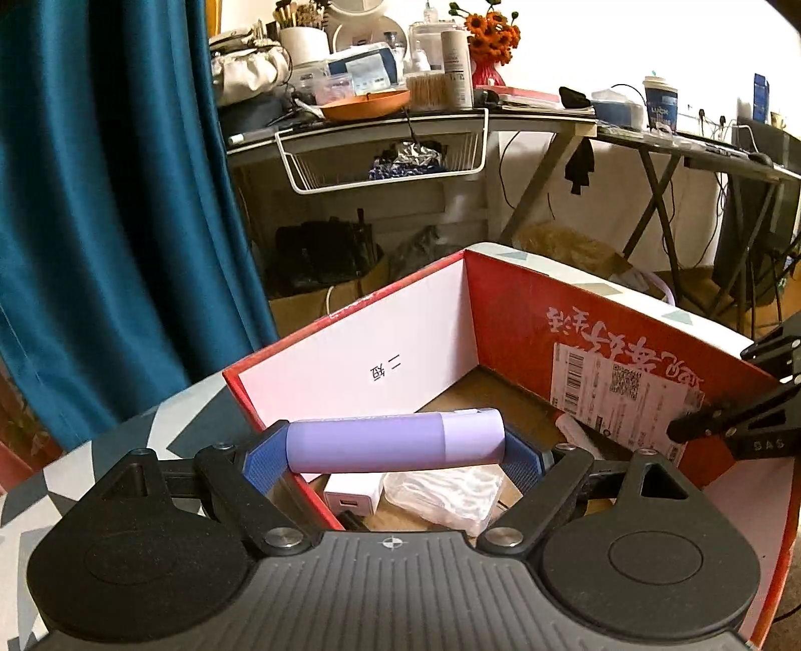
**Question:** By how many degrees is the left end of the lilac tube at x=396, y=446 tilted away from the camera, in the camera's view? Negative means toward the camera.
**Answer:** 4

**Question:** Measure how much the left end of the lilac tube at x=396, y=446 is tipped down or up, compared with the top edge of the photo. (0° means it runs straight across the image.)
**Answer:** 4 degrees down

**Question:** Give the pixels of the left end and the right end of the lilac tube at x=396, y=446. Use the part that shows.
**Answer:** x=286, y=451 and x=505, y=434

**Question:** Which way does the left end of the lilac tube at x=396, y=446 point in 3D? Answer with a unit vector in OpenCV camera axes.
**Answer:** (-1.00, 0.09, 0.02)

